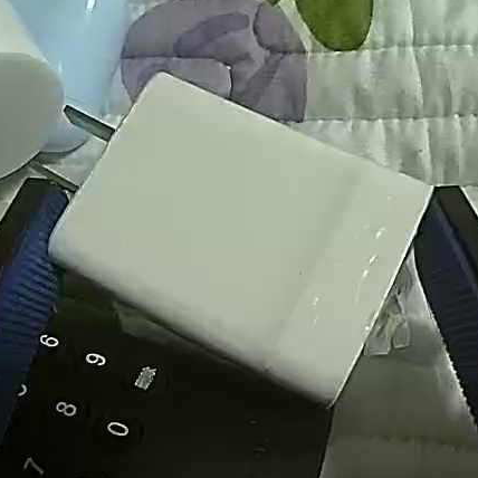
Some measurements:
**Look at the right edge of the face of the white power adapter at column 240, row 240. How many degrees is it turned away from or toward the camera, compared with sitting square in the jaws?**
4 degrees toward

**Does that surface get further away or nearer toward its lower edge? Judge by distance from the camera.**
nearer

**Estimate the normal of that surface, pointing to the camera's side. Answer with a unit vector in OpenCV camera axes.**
(-0.07, -0.30, -0.95)

